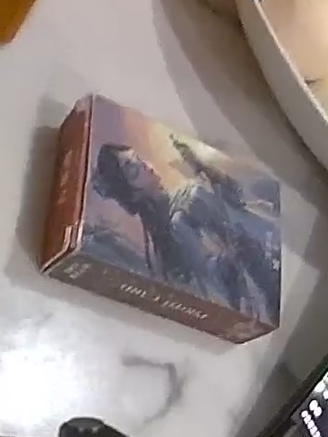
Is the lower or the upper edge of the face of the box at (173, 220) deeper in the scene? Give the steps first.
Normal (right, down, forward): (0.57, -0.36, -0.74)
Result: upper
